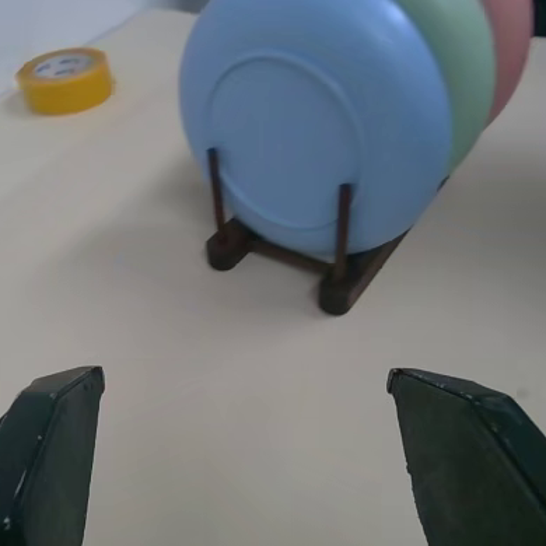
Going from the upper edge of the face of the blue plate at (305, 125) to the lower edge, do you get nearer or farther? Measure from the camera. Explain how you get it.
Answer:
Normal (right, down, forward): [-0.47, 0.58, -0.67]
Result: Farther.
